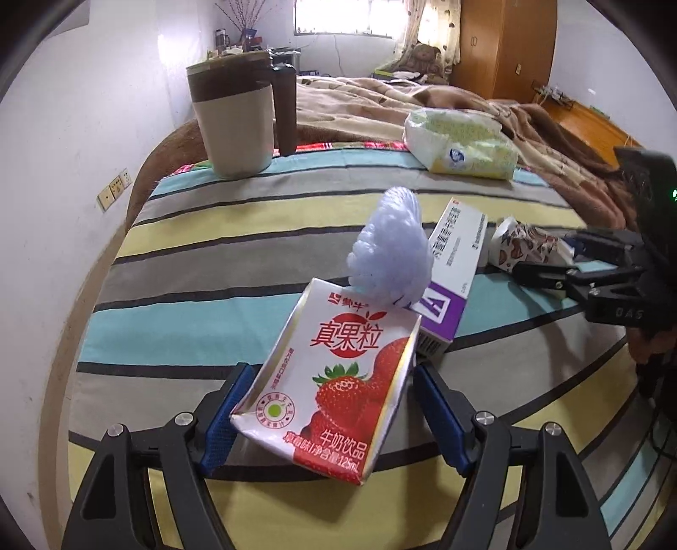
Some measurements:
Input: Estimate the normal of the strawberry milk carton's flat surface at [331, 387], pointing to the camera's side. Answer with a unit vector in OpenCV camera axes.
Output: (-0.04, -0.64, -0.76)
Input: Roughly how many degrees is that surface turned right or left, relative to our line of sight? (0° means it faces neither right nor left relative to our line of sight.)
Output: left by 4°
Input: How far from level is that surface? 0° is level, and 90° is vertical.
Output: 4°
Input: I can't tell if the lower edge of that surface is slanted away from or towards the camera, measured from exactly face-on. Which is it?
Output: towards
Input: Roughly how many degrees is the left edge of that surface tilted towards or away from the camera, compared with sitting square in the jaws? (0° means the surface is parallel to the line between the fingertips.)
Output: away by 4°
